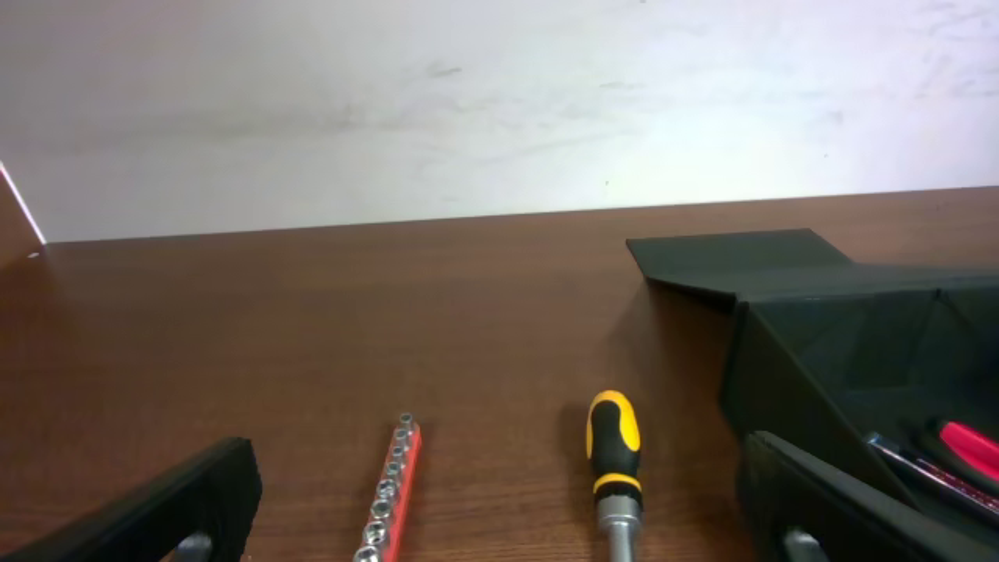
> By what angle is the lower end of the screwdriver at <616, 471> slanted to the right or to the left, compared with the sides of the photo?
Right by 5°.
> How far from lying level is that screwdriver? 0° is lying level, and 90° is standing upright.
8°.
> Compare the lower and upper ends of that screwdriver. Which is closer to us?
Lower.
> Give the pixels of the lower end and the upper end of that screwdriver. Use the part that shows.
<624, 561> and <608, 390>
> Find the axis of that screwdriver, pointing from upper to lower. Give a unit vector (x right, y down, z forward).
(-0.09, 0.63, -0.77)
